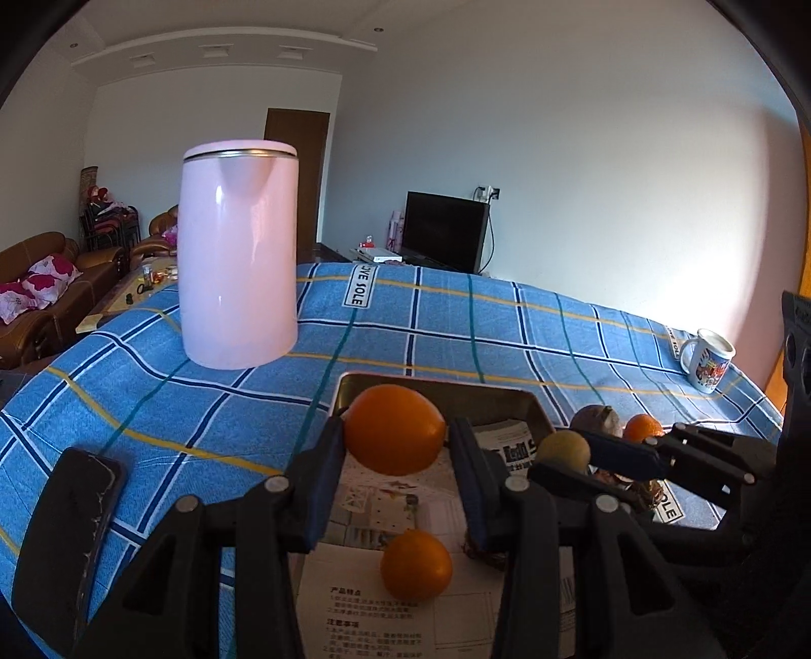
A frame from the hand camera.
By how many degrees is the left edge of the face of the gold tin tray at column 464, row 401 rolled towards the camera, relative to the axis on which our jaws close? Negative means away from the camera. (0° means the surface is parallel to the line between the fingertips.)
-5

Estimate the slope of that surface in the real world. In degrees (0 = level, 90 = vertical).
87°

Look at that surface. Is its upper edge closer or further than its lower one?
Closer

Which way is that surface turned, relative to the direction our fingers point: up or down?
Down

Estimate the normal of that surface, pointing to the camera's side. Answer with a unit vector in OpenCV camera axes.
x=-0.05, y=0.37, z=-0.93

